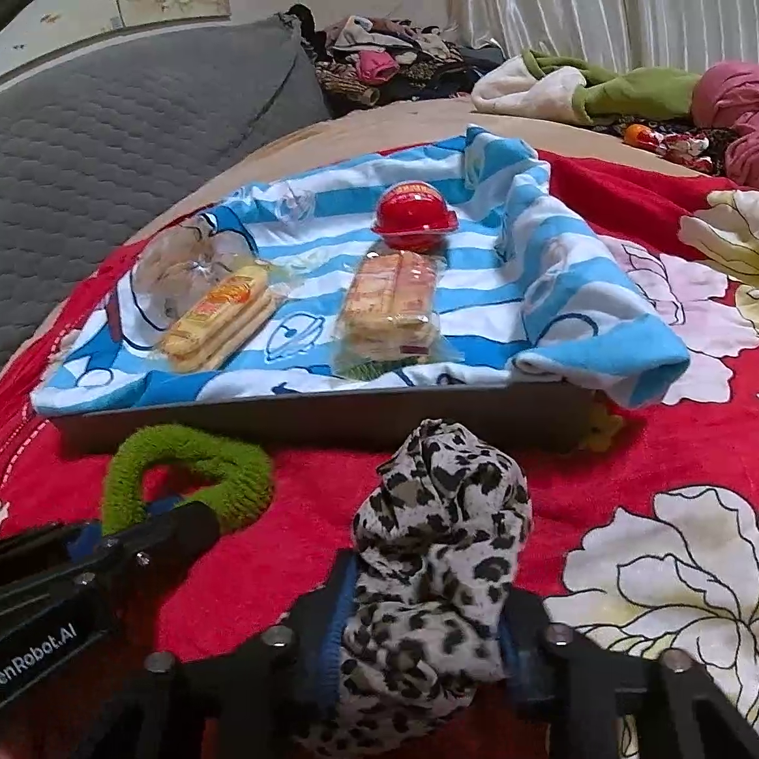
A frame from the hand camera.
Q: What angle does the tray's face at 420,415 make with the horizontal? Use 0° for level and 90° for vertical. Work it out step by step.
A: Normal (right, down, forward): (-0.21, 0.59, -0.78)
Up: (-0.24, -0.71, -0.67)
Result: 81 degrees.
